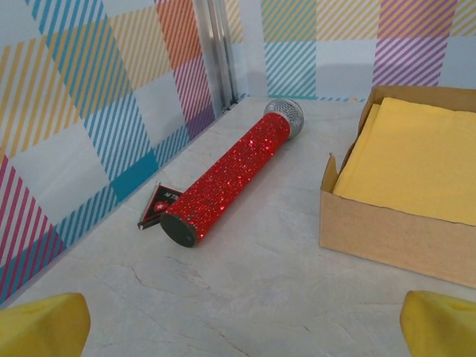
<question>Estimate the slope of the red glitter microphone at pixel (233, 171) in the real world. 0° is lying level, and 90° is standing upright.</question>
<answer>3 degrees</answer>
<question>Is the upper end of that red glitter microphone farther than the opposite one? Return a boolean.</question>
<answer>true</answer>
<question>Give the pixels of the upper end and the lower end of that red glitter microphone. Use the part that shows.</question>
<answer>(295, 102) and (173, 239)</answer>
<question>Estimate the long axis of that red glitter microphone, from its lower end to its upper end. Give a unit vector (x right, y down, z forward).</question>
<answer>x=0.50, y=-0.59, z=0.63</answer>
